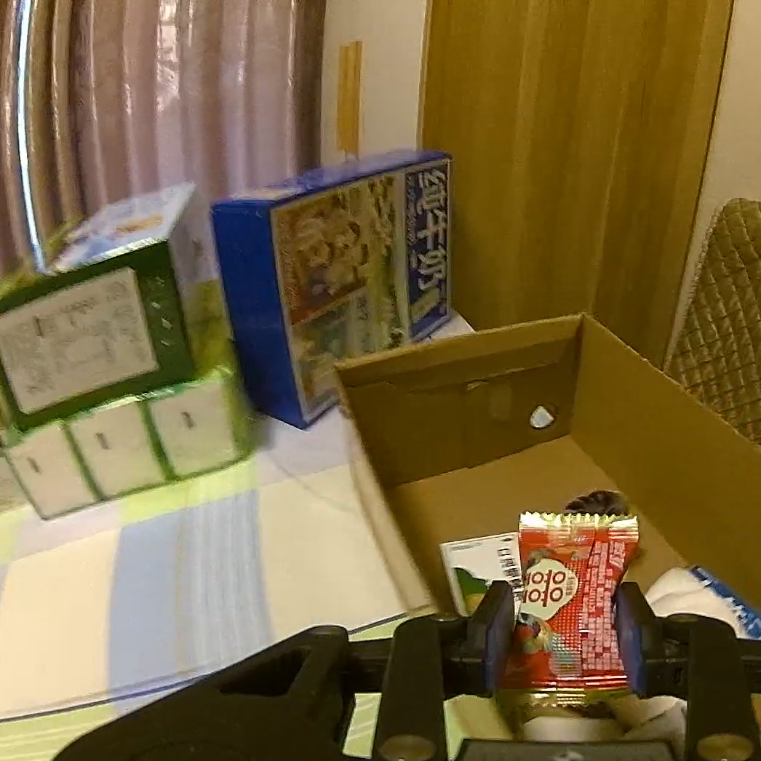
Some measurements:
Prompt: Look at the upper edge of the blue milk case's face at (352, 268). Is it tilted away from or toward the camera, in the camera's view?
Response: Toward.

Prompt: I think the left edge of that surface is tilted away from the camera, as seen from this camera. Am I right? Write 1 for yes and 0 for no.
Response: 0

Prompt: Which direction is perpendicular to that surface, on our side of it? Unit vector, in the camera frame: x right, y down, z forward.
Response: [0.78, 0.24, -0.58]

